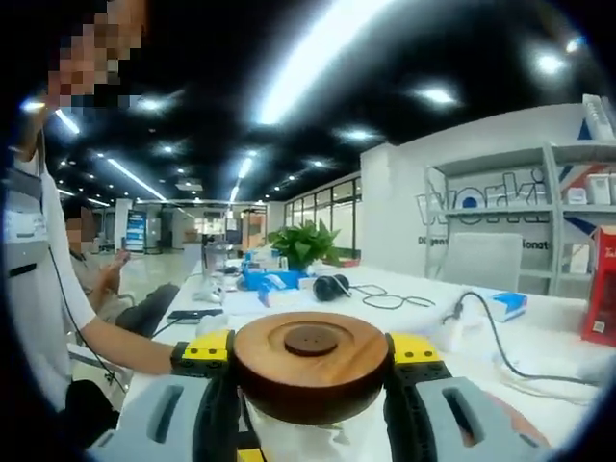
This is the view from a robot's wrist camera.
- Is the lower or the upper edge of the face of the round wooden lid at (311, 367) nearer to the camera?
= lower
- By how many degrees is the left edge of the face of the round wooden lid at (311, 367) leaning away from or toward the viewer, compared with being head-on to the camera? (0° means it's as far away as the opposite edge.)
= 1° toward
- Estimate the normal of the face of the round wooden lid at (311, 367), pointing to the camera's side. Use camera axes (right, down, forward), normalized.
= (0.02, -0.99, -0.14)
